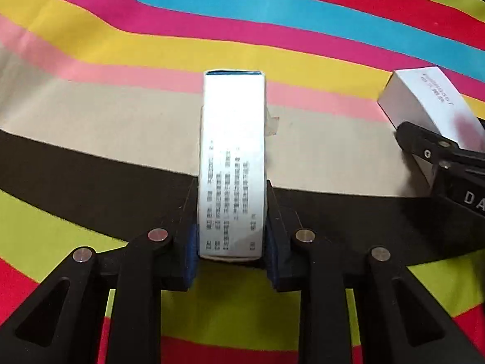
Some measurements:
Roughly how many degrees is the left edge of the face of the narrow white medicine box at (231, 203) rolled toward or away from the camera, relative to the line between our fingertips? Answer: away by 1°
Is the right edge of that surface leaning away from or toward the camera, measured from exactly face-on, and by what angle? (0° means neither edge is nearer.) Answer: 0°
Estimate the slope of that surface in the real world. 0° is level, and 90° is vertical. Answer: 20°
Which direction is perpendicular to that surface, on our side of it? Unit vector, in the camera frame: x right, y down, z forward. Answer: x=0.05, y=-0.06, z=-1.00
